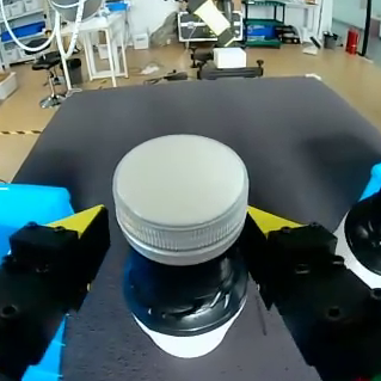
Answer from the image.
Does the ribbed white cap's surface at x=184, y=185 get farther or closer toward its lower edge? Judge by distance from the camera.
Closer

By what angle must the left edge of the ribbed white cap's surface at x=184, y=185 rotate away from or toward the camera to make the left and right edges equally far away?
Turn it 2 degrees away from the camera

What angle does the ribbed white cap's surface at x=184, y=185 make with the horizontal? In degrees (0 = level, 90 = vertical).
9 degrees

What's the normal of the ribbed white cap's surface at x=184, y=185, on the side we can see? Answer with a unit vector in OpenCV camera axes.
(0.04, -0.57, -0.82)

